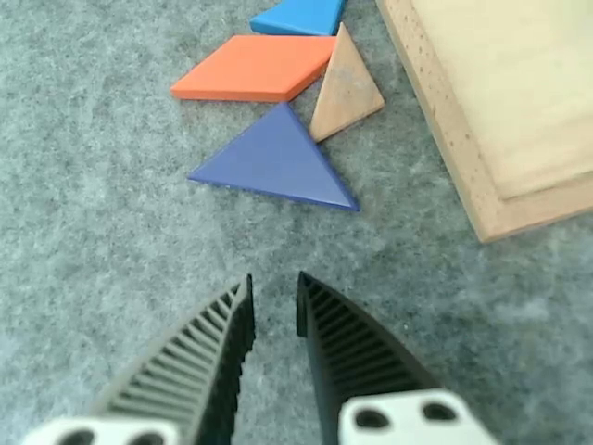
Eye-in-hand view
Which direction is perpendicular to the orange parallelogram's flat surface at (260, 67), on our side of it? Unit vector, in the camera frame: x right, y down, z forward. x=-0.15, y=-0.23, z=-0.96
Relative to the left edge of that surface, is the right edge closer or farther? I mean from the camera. Closer.
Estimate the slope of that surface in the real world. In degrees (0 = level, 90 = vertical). 1 degree.
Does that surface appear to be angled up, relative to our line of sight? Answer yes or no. Yes.
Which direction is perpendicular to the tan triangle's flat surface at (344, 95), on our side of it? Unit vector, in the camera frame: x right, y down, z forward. x=-0.03, y=0.02, z=-1.00
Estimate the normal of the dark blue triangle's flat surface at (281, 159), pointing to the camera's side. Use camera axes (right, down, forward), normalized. x=-0.22, y=-0.02, z=-0.98
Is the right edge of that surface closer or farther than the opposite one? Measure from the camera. Closer.
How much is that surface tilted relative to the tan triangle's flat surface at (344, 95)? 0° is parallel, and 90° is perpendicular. 11 degrees.
